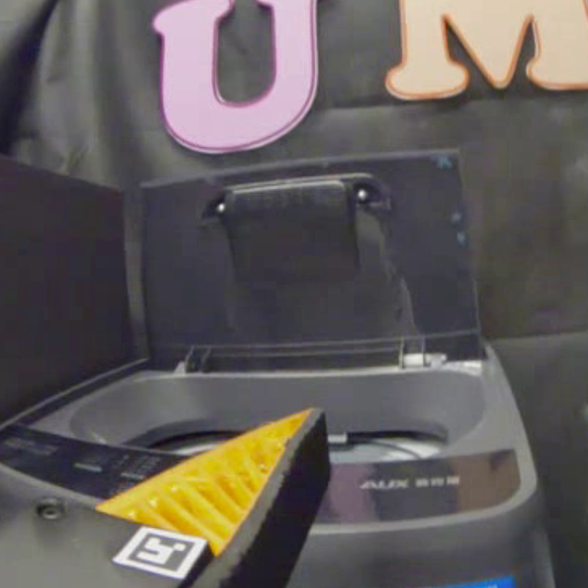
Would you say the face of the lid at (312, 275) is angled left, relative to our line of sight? Yes.
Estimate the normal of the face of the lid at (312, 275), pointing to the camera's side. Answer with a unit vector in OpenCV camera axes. [-0.31, 0.04, -0.95]
